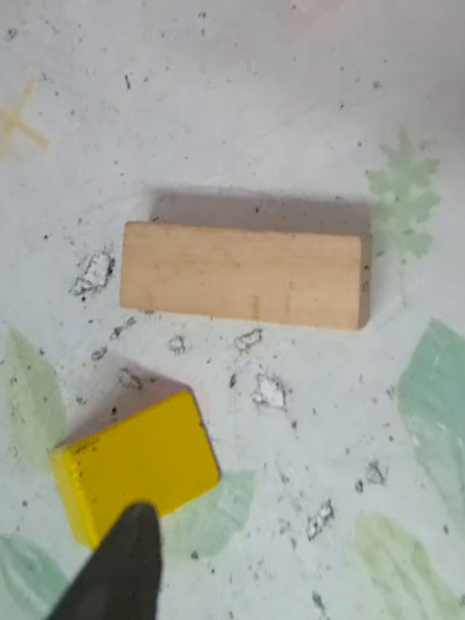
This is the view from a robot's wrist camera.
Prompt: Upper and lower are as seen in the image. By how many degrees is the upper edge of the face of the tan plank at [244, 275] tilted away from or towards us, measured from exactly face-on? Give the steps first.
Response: Normal (right, down, forward): [-0.39, 0.12, -0.91]
Result: 5° towards.

